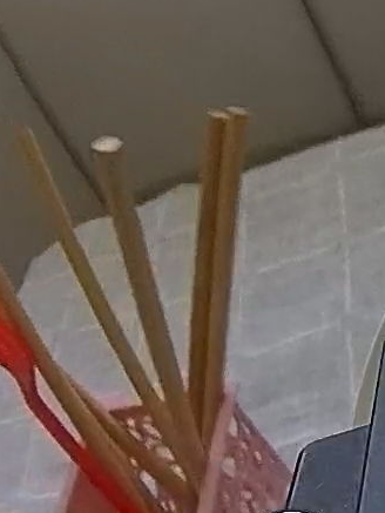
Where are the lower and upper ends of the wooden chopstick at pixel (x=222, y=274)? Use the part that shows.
(x=211, y=441) and (x=238, y=108)
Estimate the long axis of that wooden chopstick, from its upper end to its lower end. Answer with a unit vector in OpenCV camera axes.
(-0.08, 0.95, 0.29)
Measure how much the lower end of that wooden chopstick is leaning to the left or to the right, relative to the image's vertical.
Left by 5 degrees.
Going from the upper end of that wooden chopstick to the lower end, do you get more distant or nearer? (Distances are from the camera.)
More distant.
